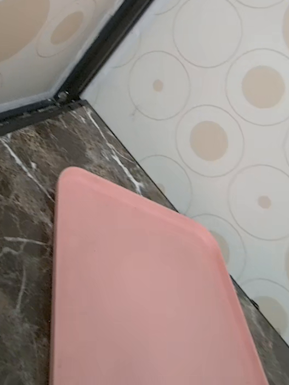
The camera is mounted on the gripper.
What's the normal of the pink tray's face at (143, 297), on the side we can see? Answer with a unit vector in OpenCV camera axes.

(0.64, -0.57, -0.52)

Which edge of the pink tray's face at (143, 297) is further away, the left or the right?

Right

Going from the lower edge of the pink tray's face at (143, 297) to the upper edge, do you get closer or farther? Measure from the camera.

Farther

